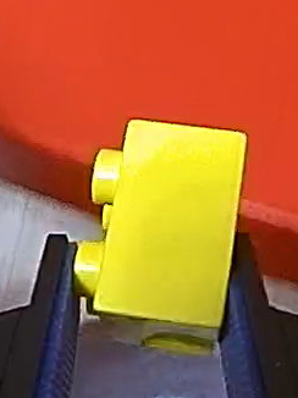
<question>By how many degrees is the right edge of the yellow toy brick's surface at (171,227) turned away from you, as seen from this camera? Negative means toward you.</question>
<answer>-1</answer>
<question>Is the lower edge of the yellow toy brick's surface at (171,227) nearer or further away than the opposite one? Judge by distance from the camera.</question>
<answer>Nearer.</answer>
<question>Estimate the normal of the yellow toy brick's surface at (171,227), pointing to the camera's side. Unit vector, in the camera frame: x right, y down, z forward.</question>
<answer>[-0.05, -0.26, -0.97]</answer>
